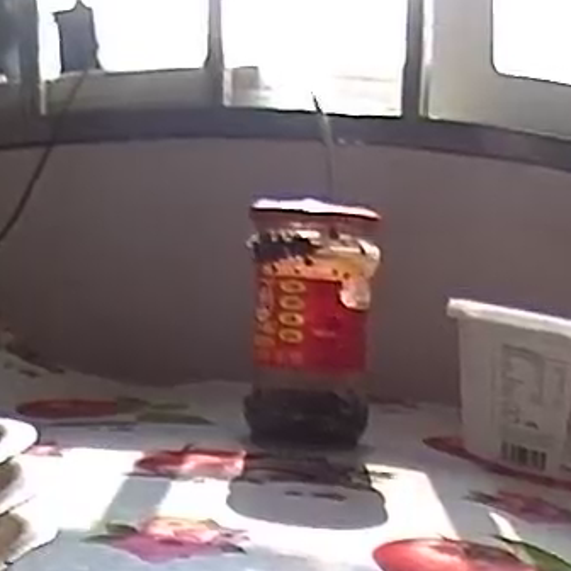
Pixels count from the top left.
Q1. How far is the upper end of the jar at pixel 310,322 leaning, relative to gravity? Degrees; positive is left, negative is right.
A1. 0

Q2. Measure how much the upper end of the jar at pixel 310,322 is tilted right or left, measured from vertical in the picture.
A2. right by 2°

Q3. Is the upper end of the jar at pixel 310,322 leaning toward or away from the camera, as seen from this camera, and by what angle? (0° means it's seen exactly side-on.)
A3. toward the camera by 5°

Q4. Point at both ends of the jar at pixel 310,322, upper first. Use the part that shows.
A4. 314,199 and 304,446

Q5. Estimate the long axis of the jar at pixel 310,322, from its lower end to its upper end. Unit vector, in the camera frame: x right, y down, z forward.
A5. [0.05, -1.00, -0.06]

